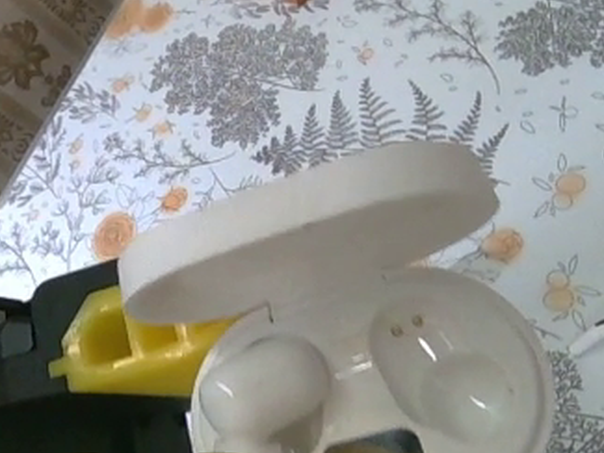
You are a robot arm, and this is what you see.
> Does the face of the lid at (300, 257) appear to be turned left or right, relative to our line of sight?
Right
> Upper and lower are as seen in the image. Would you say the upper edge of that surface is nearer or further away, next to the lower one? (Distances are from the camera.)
Nearer
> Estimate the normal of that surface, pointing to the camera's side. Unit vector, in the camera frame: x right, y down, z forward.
[0.30, 0.87, -0.39]
